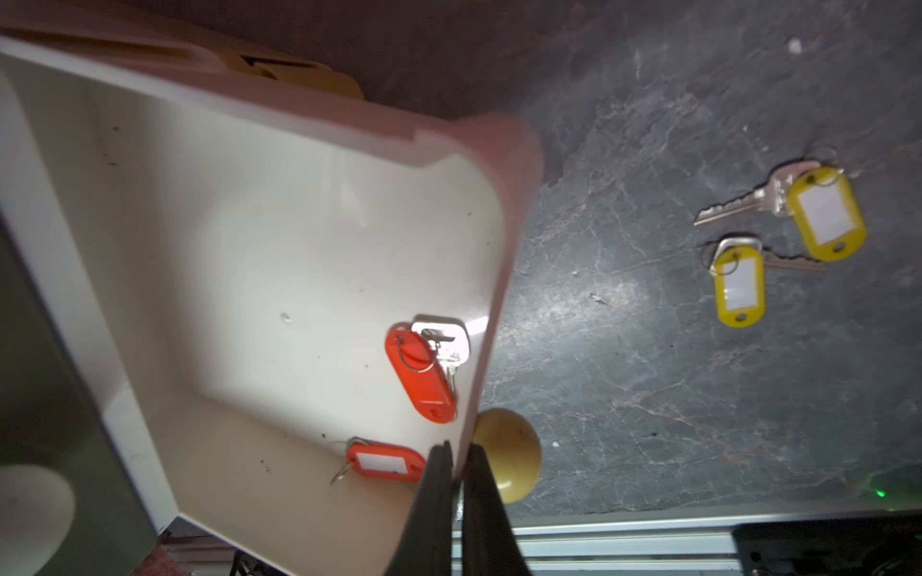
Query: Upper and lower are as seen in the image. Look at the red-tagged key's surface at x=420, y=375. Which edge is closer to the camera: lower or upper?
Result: upper
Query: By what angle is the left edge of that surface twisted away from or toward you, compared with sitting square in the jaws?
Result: 16° away
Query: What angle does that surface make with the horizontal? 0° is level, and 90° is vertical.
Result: 4°
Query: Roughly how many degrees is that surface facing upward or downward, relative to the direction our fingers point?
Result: 1° down
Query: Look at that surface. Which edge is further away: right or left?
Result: left
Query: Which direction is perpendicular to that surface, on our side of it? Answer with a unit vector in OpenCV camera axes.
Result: (-0.27, 0.46, -0.85)
